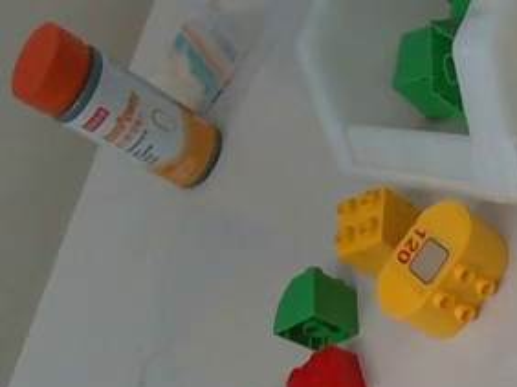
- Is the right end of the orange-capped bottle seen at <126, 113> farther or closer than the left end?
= Farther.
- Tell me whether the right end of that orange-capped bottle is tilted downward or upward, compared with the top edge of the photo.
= Downward.
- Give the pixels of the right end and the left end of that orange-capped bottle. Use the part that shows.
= <214, 165> and <21, 51>
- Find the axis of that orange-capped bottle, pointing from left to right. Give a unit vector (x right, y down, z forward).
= x=0.76, y=0.43, z=0.48
